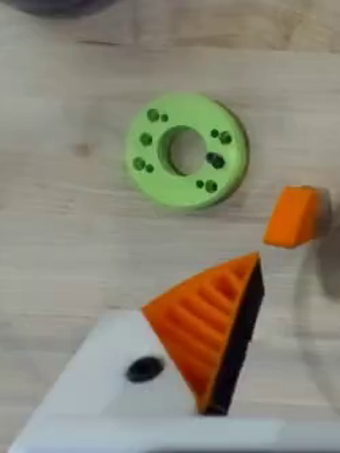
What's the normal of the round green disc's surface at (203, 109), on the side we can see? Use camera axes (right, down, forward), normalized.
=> (-0.38, 0.04, -0.92)
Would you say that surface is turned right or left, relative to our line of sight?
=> Left.
